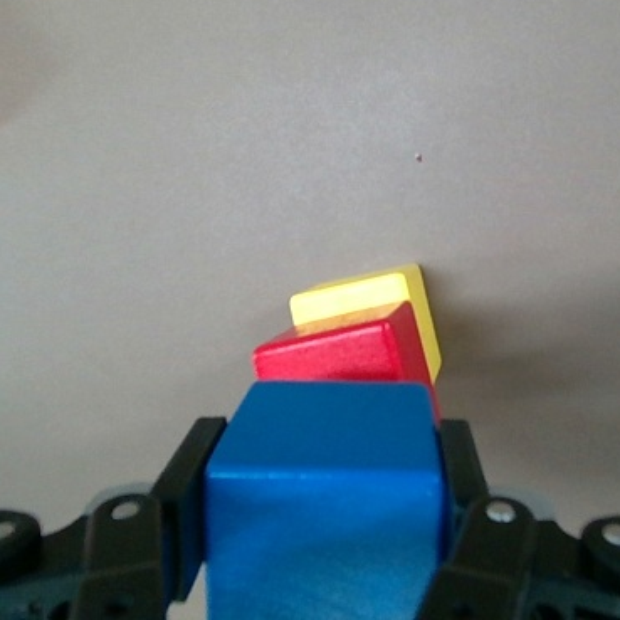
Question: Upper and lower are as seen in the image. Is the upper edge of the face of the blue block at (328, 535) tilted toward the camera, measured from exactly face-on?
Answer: yes

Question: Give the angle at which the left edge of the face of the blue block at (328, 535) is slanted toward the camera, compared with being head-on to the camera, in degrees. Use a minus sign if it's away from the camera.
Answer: -8

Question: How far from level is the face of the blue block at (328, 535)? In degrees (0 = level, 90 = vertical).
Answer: 9°

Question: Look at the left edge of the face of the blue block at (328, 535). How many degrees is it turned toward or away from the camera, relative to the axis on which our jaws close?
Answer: 4° away

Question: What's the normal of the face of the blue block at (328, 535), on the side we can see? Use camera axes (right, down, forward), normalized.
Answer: x=-0.16, y=0.24, z=-0.96

